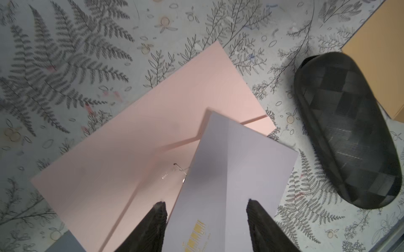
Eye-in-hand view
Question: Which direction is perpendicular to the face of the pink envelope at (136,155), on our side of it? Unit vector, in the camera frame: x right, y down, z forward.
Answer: [0.10, 0.00, -0.99]

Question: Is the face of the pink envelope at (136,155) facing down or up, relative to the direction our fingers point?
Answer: up

